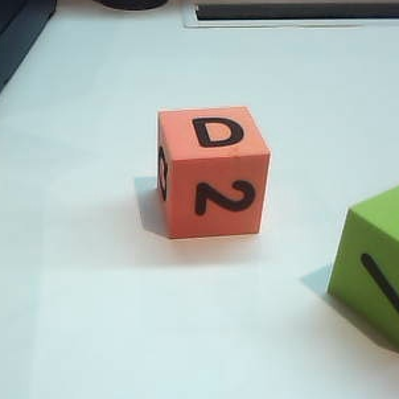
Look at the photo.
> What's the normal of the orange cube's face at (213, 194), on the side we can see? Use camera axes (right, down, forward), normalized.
[0.18, 0.58, -0.80]
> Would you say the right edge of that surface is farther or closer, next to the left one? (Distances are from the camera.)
farther
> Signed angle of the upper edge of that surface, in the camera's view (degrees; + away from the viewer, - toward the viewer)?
-36
